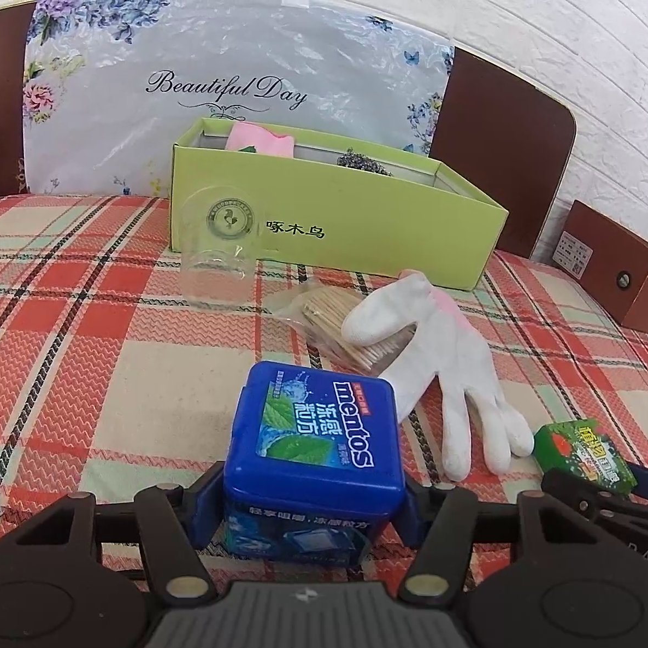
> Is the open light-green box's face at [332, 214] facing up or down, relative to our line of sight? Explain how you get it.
Normal (right, down, forward): (0.13, 0.61, -0.78)
Result: Down
